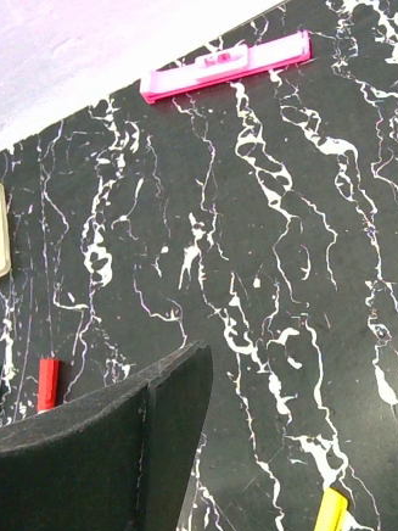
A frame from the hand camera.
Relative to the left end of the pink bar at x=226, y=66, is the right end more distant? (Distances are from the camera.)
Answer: nope
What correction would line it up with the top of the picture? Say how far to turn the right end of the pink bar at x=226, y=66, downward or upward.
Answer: turn it 16 degrees down
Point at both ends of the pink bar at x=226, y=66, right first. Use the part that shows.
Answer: x=310, y=43 and x=139, y=91
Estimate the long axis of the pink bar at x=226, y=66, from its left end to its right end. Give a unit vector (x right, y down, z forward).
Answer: [0.88, -0.19, -0.44]
